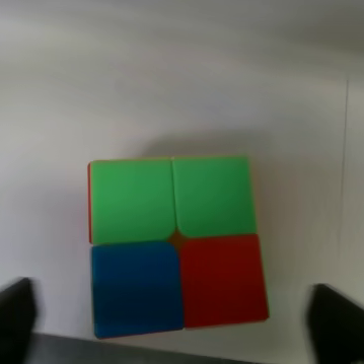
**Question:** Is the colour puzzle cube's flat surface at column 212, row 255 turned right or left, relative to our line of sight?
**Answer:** Right.

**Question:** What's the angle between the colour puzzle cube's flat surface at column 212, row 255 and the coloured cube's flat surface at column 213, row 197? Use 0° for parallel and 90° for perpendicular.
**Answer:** 1 degree.

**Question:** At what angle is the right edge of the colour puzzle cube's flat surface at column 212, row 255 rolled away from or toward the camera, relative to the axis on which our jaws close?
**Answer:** Away from the camera by 8 degrees.

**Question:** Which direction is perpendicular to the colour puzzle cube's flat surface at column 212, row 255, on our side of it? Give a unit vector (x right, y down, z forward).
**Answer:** x=0.16, y=-0.27, z=-0.95

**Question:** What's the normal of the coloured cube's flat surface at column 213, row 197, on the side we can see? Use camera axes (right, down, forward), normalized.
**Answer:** x=0.18, y=-0.25, z=-0.95

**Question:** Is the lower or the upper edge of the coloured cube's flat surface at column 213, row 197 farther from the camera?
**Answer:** The upper edge.

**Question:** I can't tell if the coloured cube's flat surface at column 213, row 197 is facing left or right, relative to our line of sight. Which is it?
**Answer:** Right.

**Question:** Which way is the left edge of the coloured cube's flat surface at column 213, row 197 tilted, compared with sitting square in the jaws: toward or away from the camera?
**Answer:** Toward the camera.

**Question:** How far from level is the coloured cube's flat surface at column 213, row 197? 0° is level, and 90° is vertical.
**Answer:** 5 degrees.

